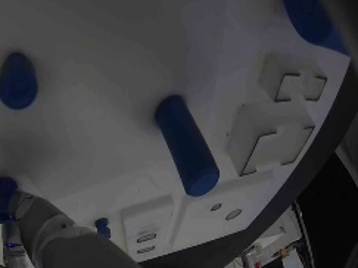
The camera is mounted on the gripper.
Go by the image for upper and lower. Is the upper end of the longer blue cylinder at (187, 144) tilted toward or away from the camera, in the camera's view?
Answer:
away from the camera
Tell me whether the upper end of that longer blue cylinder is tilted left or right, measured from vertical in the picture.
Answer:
left
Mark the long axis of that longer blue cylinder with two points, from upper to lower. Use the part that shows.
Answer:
(163, 99) and (207, 192)
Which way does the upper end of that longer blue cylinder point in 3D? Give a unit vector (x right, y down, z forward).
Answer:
(-0.42, -0.72, 0.55)
